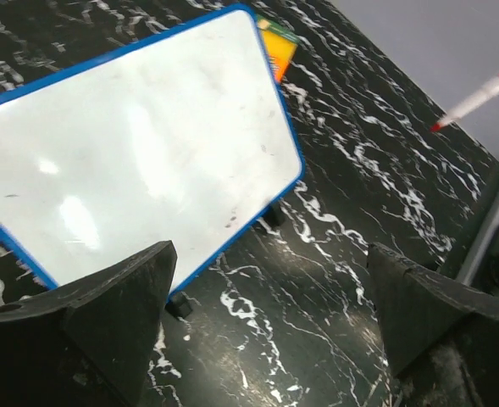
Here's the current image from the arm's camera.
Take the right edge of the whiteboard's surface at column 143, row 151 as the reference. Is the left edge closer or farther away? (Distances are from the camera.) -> Closer.
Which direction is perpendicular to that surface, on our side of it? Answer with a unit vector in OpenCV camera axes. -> (0.66, 0.14, -0.74)
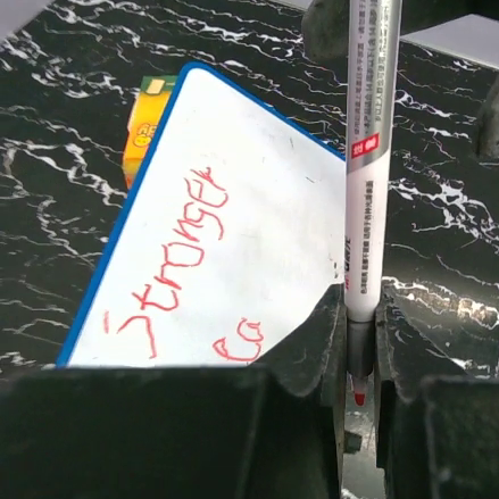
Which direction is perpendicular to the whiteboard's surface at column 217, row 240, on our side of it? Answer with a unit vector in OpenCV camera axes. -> (0.52, -0.28, -0.81)
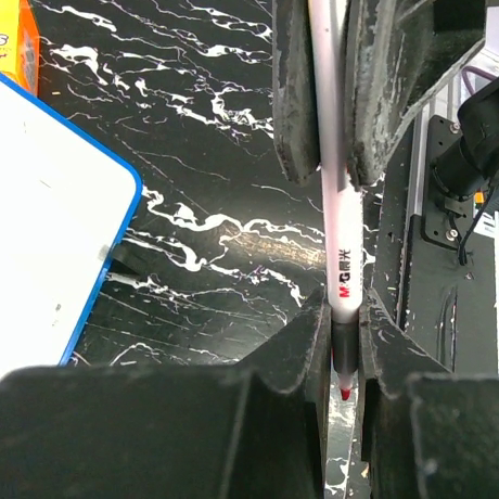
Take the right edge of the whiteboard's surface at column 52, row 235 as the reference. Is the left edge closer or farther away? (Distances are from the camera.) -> Closer.
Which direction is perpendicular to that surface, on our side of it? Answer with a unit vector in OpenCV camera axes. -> (0.74, -0.11, -0.66)
